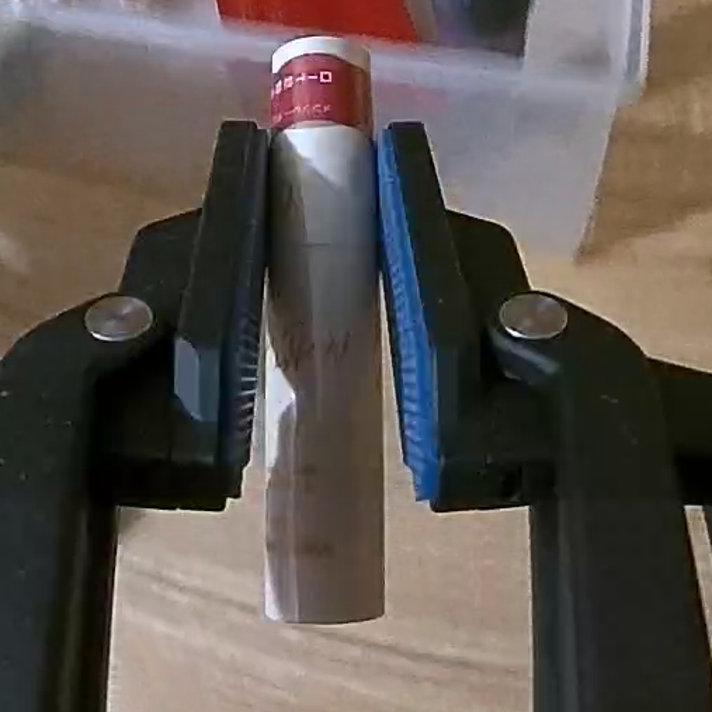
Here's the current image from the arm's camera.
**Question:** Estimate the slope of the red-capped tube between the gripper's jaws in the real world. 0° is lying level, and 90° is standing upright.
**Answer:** 20°.

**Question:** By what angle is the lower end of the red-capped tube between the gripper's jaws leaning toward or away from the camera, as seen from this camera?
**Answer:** Toward by 6°.

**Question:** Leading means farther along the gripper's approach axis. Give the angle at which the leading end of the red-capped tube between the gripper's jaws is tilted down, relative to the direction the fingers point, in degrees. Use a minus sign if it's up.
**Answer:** -44

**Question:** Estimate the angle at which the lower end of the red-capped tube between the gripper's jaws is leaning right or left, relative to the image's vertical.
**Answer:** Right by 2°.

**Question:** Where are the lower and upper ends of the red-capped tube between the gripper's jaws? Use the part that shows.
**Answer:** (332, 625) and (315, 35)

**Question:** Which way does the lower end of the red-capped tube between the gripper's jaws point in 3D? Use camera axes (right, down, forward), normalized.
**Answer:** (0.04, 1.00, -0.06)

